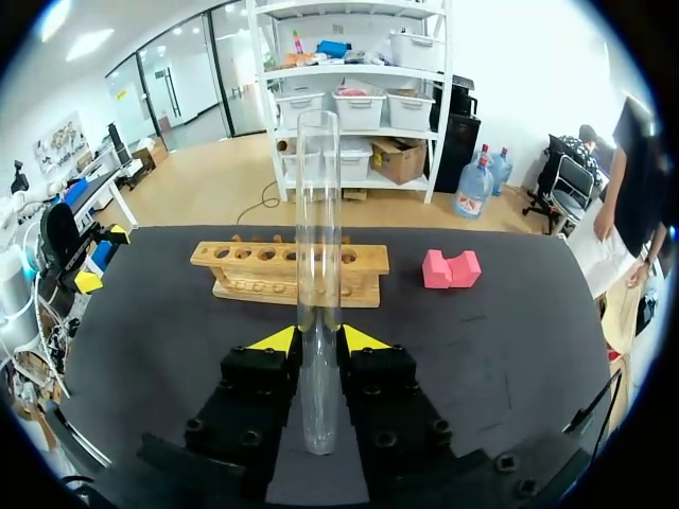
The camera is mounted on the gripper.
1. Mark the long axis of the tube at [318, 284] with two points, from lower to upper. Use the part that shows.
[321, 454] and [318, 110]
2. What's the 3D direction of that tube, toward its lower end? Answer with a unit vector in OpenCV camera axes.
[0.02, 0.99, -0.14]
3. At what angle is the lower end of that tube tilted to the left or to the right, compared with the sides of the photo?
0 degrees
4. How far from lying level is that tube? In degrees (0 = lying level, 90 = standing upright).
32 degrees
